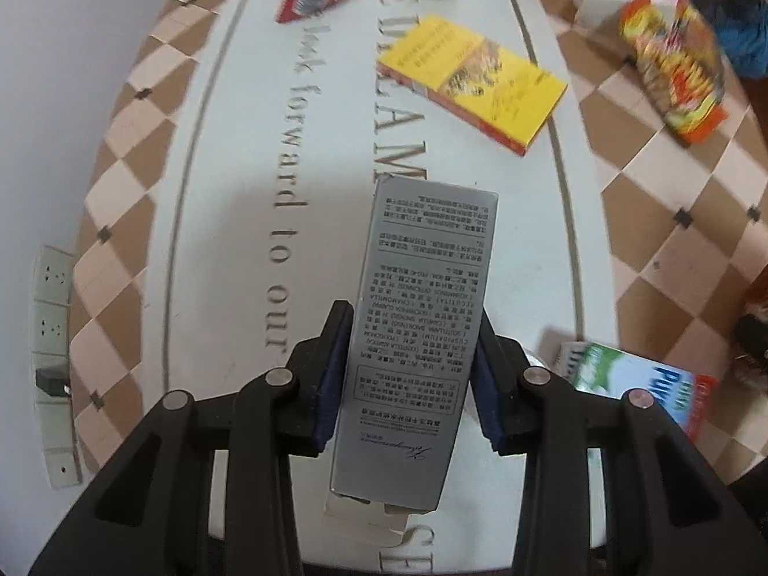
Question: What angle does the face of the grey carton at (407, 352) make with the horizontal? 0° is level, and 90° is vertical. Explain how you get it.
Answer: Normal (right, down, forward): [-0.17, 0.10, -0.98]
Up: [-0.11, -0.12, -0.99]
Result: 13°

